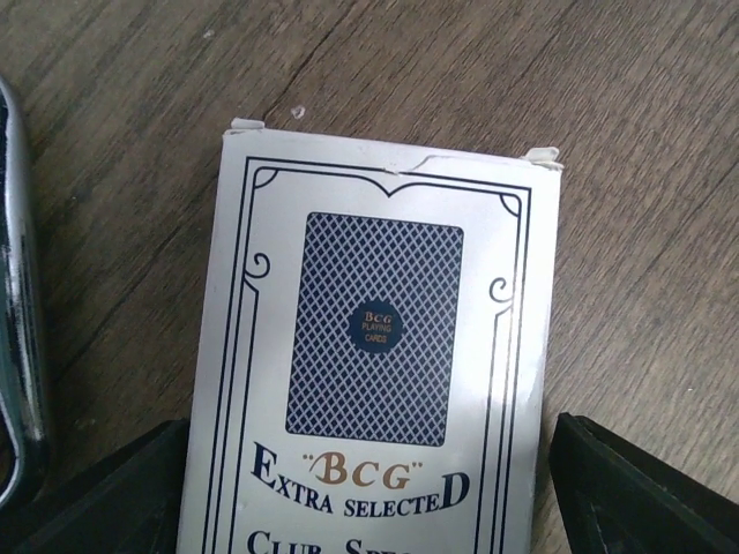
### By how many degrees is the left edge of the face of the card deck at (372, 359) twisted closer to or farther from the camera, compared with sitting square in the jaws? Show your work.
Normal (right, down, forward): x=0.04, y=-0.04, z=-1.00
Line between the fingertips: x=1.00, y=-0.01, z=-0.02
Result: 3 deg closer to the camera.

